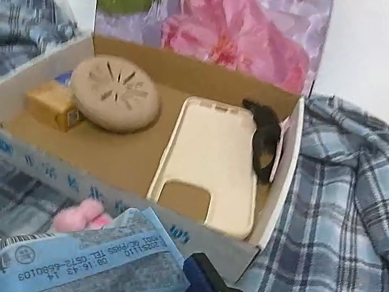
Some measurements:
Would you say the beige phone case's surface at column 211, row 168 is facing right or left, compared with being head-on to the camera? right
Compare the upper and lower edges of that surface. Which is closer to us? the lower edge
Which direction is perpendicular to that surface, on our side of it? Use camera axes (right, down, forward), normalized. x=0.14, y=-0.76, z=-0.64
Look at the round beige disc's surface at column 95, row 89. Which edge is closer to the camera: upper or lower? the lower edge
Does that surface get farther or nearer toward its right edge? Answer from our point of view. farther
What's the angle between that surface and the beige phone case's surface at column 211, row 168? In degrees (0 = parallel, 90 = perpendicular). 25°
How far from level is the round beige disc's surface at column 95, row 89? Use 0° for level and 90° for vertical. 26°
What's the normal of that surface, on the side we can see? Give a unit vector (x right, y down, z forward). x=0.49, y=-0.51, z=-0.71
